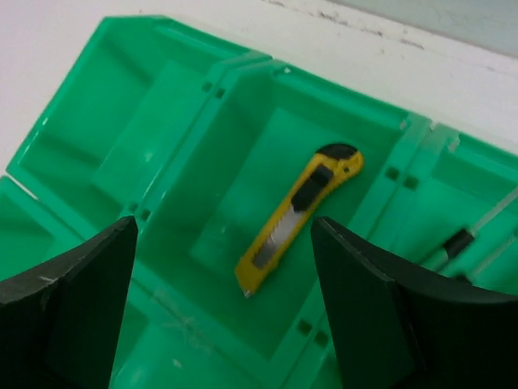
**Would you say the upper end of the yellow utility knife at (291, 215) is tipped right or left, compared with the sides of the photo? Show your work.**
Ends: upper (346, 141); lower (237, 289)
Result: Right

